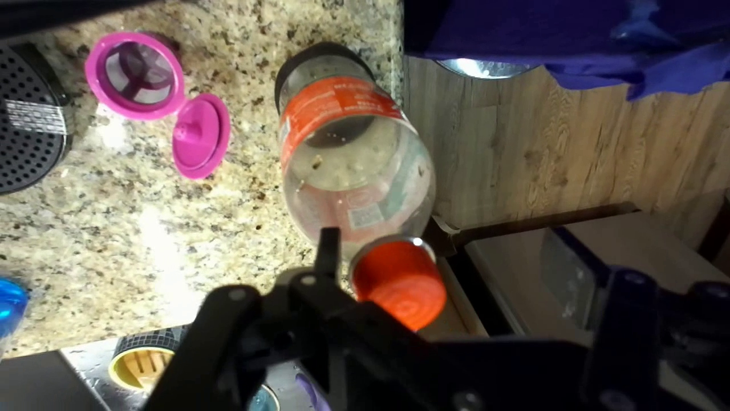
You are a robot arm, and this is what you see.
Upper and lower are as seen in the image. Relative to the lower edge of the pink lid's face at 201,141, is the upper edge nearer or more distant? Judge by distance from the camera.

More distant.

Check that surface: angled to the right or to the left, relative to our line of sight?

To the left.

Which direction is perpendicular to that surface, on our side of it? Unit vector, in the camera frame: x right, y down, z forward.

[-0.51, -0.12, -0.85]

